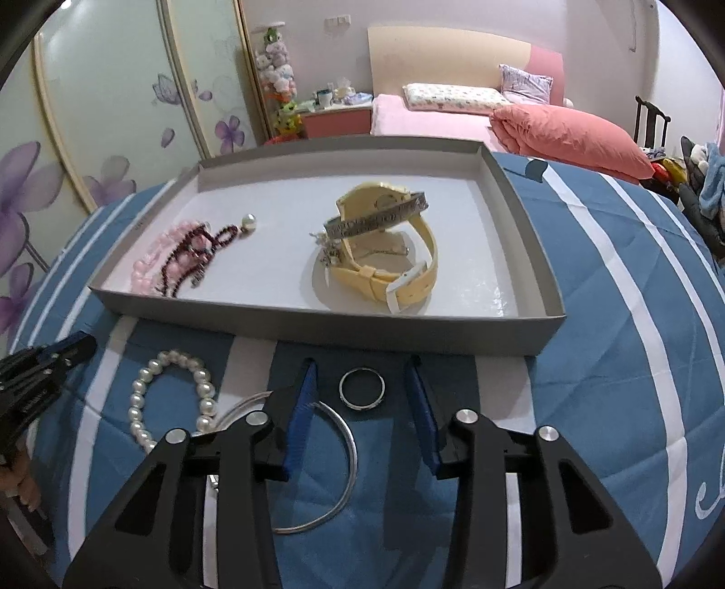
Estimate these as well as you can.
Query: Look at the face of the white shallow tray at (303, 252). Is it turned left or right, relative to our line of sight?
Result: left
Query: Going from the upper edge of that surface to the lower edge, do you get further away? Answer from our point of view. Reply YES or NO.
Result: NO
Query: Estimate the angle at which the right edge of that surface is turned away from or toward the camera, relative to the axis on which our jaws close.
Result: toward by 5°
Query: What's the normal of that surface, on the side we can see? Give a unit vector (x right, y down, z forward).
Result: x=-0.09, y=-0.62, z=-0.78
